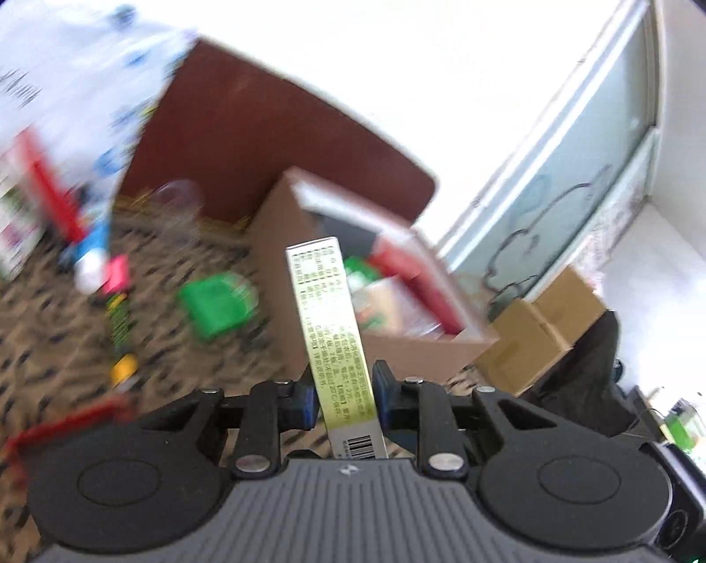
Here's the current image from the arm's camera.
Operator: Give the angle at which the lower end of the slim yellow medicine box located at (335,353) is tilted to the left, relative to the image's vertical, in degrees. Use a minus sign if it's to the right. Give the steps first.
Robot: Ends: lower (363,463); upper (309,241)
Result: -14
